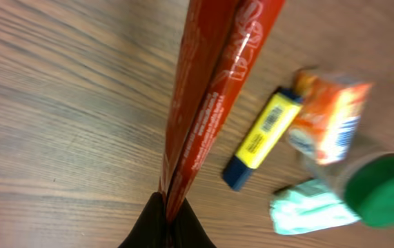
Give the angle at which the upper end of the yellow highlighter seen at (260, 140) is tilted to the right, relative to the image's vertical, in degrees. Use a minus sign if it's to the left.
35
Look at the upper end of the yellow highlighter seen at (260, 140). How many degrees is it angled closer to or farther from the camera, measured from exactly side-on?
16 deg closer.
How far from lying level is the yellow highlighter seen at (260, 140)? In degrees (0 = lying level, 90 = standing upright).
0 deg.
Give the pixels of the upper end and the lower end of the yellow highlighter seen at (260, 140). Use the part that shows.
(294, 92) and (228, 186)
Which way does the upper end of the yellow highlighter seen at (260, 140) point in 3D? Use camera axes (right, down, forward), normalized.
[0.45, -0.83, -0.33]
